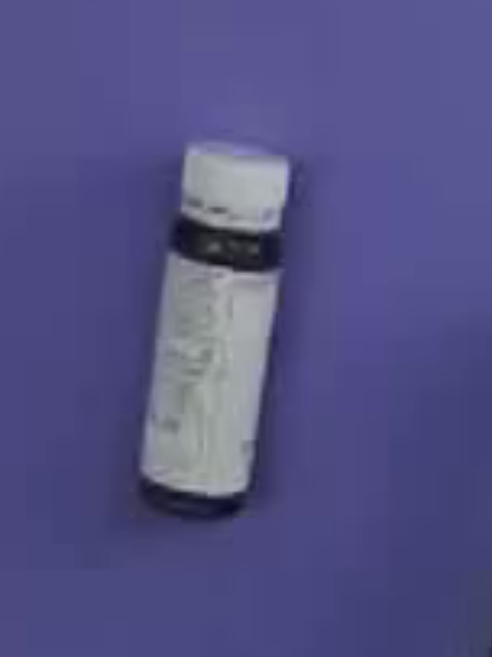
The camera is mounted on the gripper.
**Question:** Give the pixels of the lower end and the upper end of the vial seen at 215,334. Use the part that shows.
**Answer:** 193,517 and 239,145

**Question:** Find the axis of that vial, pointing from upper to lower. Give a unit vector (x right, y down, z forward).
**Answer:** (-0.14, 0.96, 0.25)

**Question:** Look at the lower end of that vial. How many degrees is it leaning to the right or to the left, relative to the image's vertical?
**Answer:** 7 degrees left

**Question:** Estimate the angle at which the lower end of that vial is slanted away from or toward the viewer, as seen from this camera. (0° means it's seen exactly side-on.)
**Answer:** 15 degrees away

